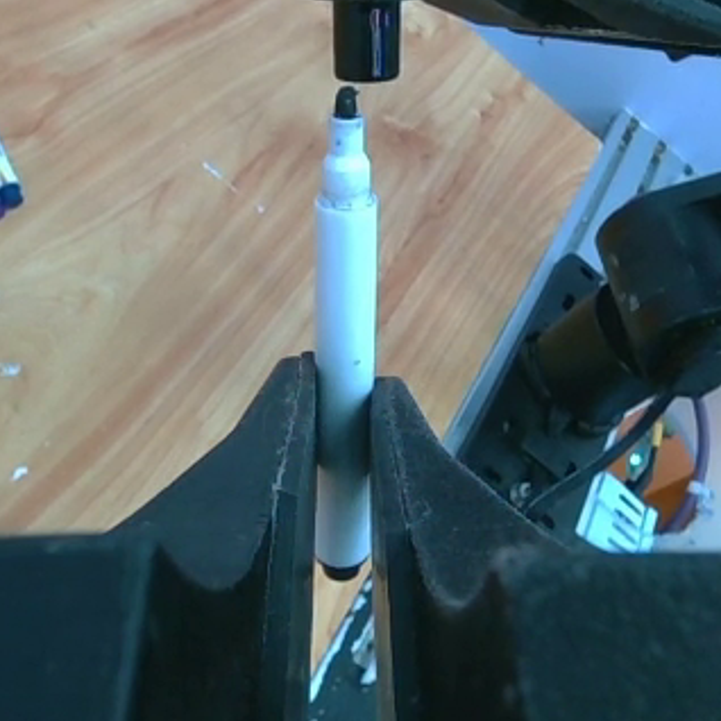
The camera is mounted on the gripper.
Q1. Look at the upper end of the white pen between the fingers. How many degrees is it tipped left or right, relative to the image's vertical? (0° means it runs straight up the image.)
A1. right by 1°

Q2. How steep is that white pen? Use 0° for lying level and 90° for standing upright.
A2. 49°

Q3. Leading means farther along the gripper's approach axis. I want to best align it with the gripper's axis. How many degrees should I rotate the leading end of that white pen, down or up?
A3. turn it down by 63°

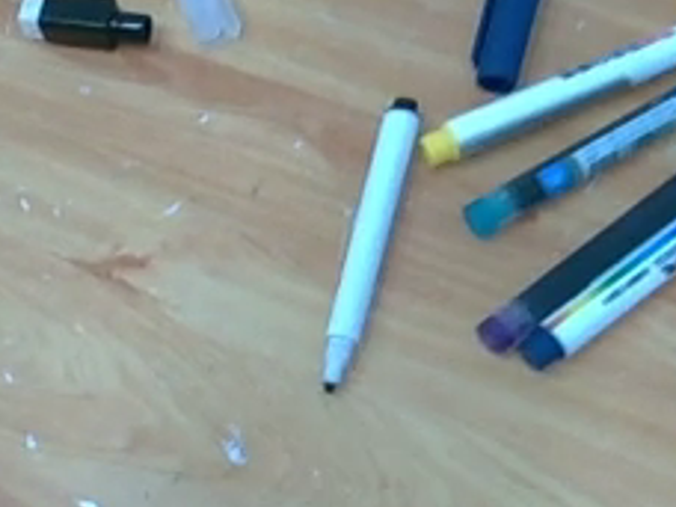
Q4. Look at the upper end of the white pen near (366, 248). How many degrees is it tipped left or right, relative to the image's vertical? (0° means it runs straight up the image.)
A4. right by 15°

